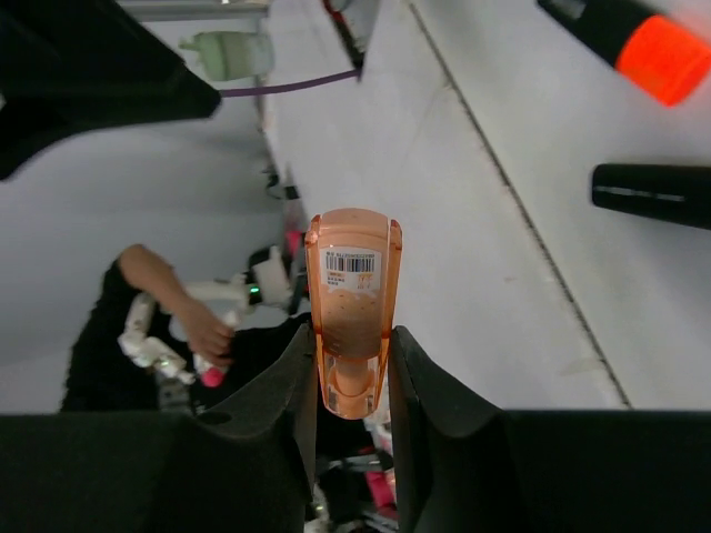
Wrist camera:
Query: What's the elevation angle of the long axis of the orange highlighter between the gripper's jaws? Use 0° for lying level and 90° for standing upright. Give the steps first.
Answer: Ends: upper 357,209; lower 349,419
Axis, lower to upper (right, down, forward): (0.03, -0.83, -0.56)
Up: (-0.92, 0.21, -0.34)
Result: 1 degree
